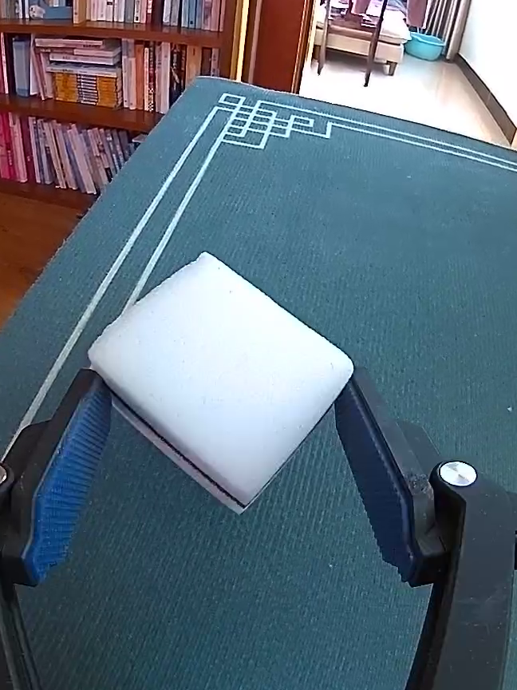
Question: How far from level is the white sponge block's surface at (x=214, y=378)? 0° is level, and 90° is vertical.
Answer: 10 degrees.

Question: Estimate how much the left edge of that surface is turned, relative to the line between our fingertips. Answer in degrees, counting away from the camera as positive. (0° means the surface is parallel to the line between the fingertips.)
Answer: -5

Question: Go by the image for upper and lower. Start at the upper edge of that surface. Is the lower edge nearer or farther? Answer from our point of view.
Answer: Nearer.

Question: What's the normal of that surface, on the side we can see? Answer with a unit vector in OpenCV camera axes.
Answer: (0.15, -0.47, -0.87)

